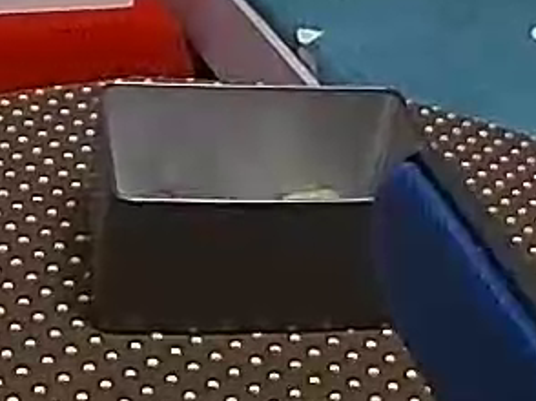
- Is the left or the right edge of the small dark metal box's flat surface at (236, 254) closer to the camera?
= left
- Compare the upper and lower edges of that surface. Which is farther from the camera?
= lower
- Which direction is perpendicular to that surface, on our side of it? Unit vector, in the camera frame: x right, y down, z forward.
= x=0.19, y=0.55, z=-0.82
